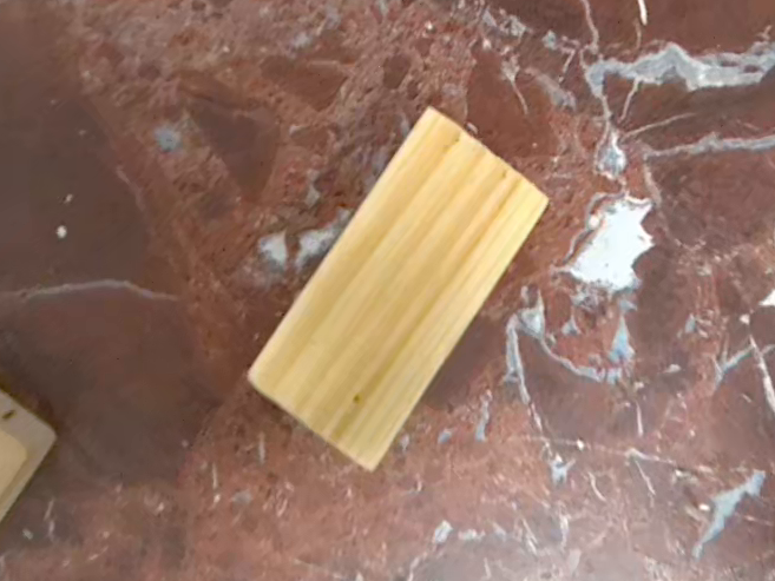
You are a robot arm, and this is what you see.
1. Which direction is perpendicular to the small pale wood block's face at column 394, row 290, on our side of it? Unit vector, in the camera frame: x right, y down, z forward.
[0.07, 0.04, -1.00]
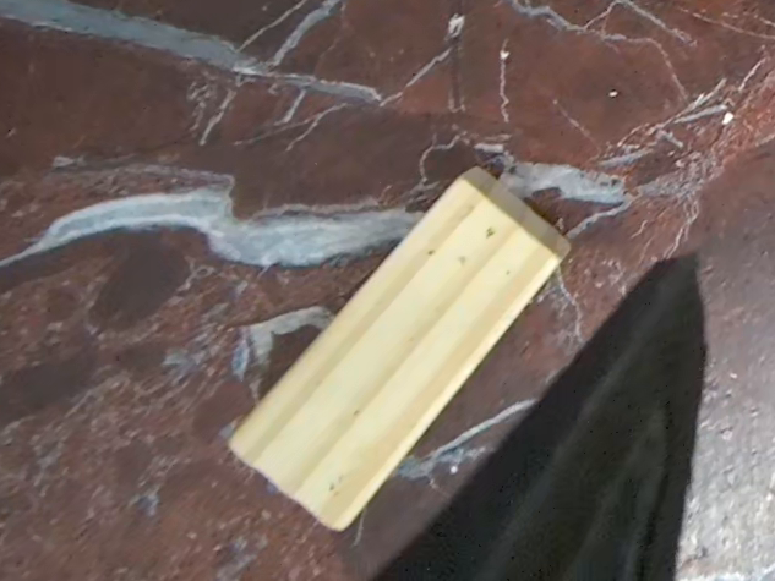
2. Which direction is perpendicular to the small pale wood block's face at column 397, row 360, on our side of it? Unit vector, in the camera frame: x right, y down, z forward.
[-0.28, 0.26, -0.92]
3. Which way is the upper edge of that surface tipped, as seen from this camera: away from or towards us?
towards
